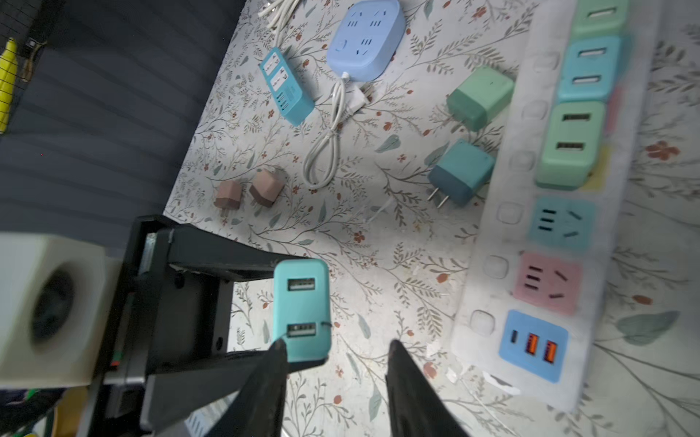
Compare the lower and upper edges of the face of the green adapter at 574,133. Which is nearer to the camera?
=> The lower edge
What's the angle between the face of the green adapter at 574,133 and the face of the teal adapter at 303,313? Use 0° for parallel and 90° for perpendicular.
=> 39 degrees
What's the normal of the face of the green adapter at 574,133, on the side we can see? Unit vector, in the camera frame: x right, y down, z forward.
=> x=-0.51, y=-0.22, z=-0.83
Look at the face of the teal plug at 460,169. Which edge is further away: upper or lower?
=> The upper edge
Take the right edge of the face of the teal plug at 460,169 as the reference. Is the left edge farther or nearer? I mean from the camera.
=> Farther
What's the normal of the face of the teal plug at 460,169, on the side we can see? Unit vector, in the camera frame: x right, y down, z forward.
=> x=-0.49, y=-0.26, z=-0.83
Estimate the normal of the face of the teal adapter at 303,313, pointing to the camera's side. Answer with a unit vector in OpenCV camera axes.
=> x=0.14, y=-0.33, z=-0.93
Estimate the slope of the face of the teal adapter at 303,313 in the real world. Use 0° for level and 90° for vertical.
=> 38 degrees
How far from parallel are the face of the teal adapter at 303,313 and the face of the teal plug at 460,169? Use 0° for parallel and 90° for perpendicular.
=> 37 degrees
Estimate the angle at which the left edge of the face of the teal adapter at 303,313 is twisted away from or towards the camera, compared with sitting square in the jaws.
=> 5 degrees towards the camera
